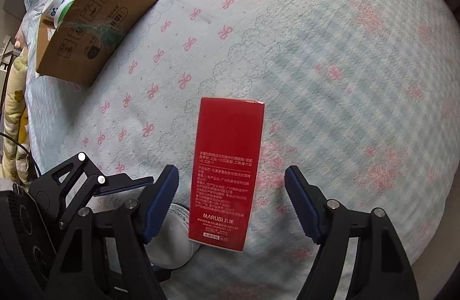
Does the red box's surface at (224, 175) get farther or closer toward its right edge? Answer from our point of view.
Closer.

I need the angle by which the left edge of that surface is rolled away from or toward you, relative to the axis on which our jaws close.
Away by 13 degrees.

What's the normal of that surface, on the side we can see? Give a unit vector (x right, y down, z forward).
(-0.23, 0.07, -0.97)

